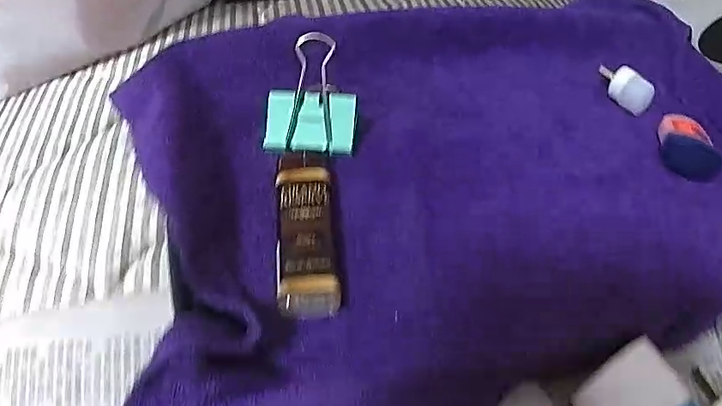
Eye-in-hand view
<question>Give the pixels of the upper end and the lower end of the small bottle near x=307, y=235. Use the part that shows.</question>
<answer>x=304, y=152 and x=311, y=318</answer>
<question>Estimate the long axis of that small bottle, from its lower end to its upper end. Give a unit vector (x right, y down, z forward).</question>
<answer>(-0.09, -0.73, 0.67)</answer>
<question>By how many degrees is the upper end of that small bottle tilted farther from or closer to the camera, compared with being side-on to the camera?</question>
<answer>Farther from the camera by 40 deg</answer>
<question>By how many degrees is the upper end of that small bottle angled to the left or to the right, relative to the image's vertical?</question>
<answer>To the left by 2 deg</answer>
